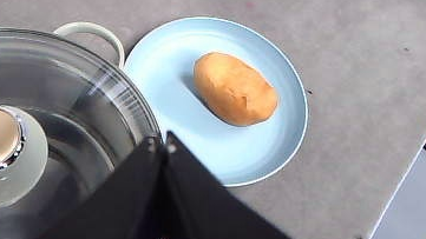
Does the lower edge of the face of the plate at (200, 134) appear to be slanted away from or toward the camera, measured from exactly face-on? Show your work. Normal (right, down, forward): (0.20, -0.42, -0.88)
Result: Toward the camera
